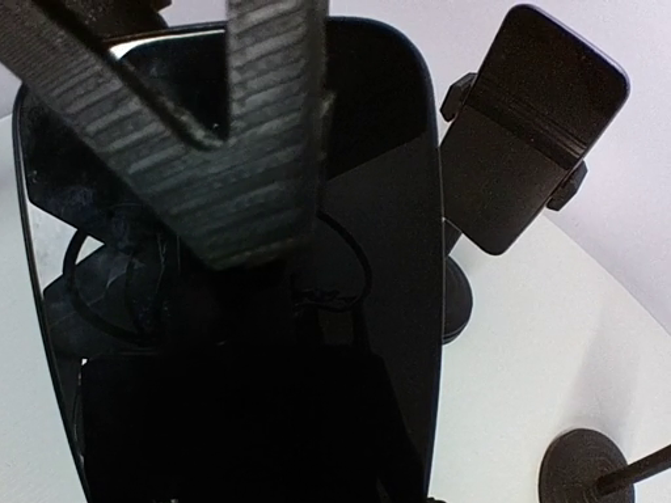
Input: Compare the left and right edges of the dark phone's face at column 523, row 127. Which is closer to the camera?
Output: Right.
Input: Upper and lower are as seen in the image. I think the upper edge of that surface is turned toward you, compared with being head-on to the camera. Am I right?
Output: Yes.
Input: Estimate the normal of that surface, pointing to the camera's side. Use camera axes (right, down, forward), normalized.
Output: x=-0.61, y=0.49, z=-0.63
